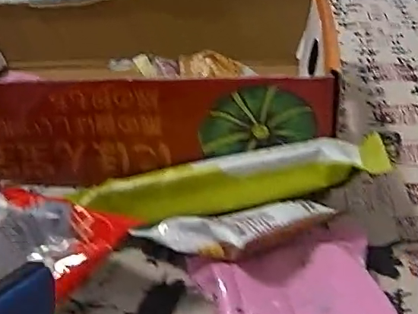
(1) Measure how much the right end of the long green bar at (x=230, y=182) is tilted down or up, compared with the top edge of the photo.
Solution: 10 degrees up
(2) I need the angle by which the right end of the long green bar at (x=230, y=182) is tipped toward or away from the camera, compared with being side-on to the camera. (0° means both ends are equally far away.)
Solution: 10 degrees toward the camera
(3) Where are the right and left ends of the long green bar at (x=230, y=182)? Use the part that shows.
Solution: (x=388, y=152) and (x=71, y=210)
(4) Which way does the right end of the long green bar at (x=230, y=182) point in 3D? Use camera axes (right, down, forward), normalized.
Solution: x=0.96, y=-0.18, z=-0.19
